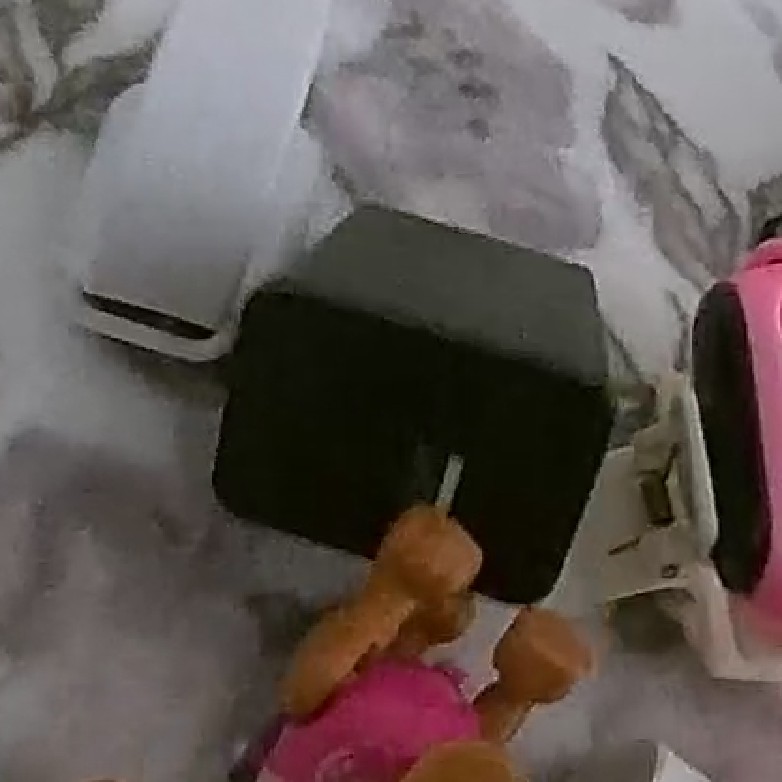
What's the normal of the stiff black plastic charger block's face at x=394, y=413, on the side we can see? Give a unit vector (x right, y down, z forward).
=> [-0.11, 0.32, -0.94]
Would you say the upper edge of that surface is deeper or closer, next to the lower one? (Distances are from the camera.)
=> Closer.
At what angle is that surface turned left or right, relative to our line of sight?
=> Left by 6 deg.
